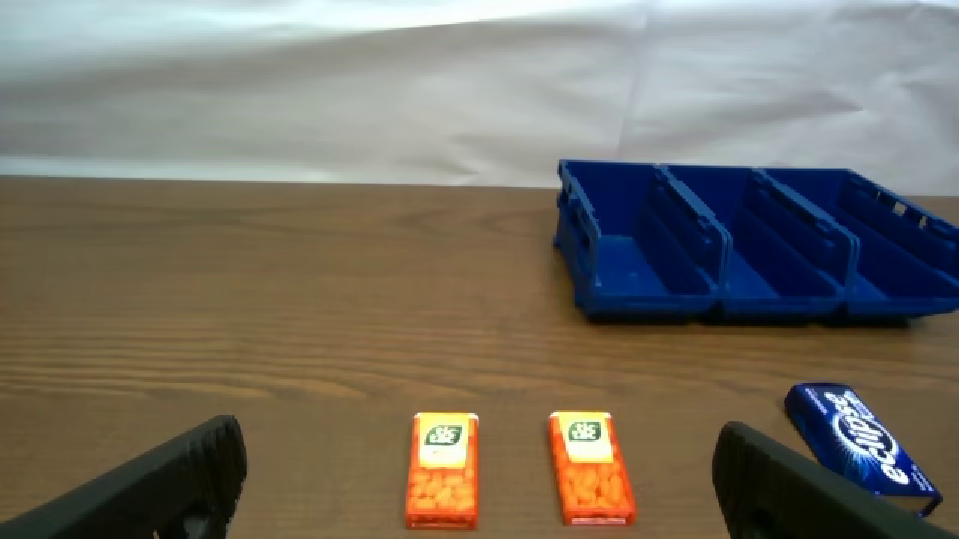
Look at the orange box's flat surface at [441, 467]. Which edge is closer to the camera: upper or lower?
The lower edge.
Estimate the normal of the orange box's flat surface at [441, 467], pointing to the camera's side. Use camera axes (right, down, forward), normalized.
x=0.03, y=-0.82, z=-0.57
